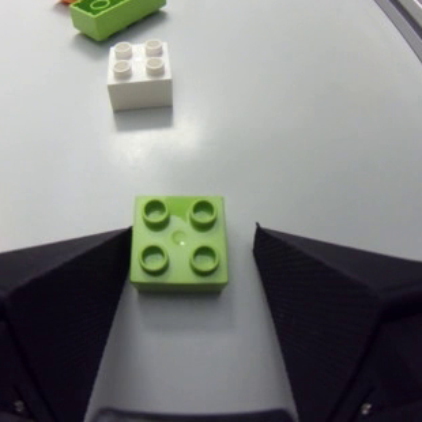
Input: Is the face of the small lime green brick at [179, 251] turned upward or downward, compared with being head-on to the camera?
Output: Up.
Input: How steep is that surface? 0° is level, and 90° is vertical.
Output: 1 degree.
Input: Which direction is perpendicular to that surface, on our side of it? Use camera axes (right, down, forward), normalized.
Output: [0.08, -0.40, -0.91]
